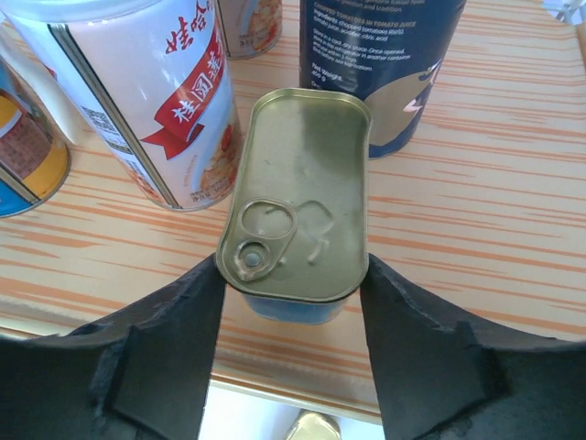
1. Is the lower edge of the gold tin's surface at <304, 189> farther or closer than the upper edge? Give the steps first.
Normal (right, down, forward): [0.06, -0.47, -0.88]
Result: Closer
